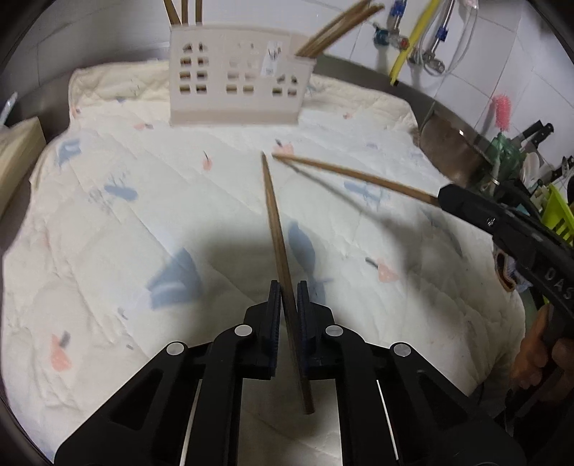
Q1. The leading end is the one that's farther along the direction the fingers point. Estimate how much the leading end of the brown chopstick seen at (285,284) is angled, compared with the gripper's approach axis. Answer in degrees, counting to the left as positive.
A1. 11

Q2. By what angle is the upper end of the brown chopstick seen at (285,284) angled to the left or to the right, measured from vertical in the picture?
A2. 10° to the left

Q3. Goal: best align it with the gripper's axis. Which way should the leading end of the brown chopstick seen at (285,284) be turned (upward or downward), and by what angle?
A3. Turn it 36° downward

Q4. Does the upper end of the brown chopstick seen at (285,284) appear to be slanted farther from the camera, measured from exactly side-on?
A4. Yes

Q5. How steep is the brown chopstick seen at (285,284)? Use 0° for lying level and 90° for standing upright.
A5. 2°

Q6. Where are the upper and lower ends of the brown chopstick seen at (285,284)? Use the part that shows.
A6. (264,152) and (308,414)

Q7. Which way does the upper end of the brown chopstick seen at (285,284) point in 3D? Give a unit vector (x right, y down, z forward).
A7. [-0.15, -0.78, 0.61]

